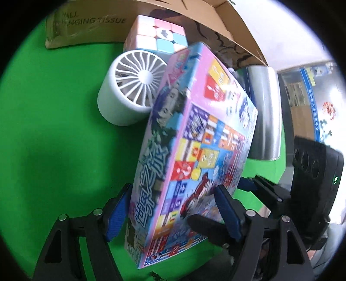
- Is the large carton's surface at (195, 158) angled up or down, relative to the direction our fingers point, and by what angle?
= 4 degrees down.
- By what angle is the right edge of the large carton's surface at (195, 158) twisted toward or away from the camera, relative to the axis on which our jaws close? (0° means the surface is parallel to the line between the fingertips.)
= 37 degrees away.
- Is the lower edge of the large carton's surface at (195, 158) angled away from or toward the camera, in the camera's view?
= Away.
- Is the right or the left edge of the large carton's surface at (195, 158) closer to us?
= Left.
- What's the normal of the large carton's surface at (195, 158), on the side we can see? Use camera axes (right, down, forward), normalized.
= x=0.61, y=0.23, z=-0.76
